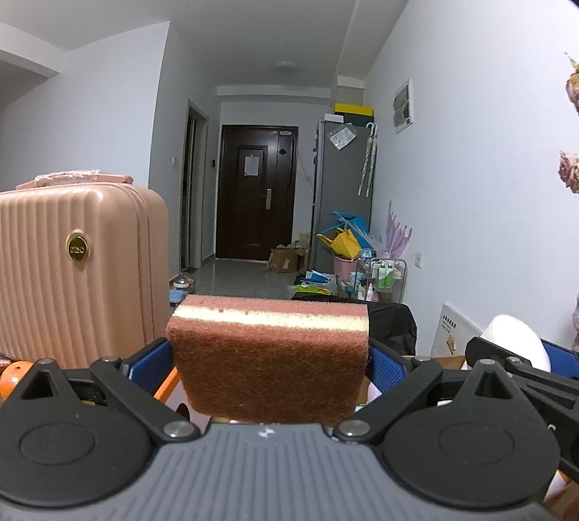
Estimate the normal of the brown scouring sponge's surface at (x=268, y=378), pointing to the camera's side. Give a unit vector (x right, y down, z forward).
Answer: x=-0.13, y=0.35, z=-0.93
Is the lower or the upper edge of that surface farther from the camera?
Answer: The lower edge.
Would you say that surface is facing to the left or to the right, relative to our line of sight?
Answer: To the left.
